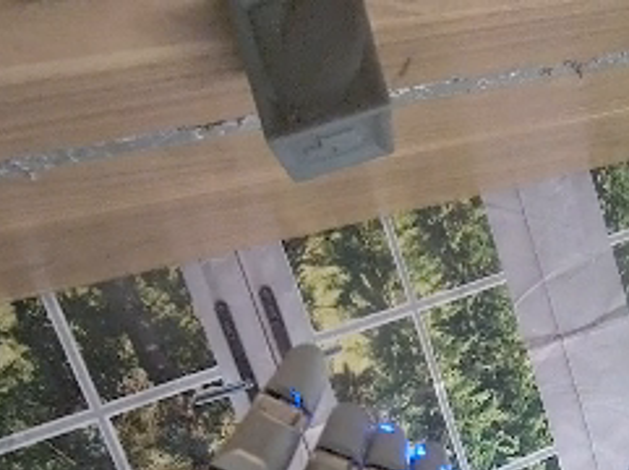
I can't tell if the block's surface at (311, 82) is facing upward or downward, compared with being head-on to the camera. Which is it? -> Up.
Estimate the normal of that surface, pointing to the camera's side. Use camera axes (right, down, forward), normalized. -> x=-0.15, y=-0.24, z=-0.96
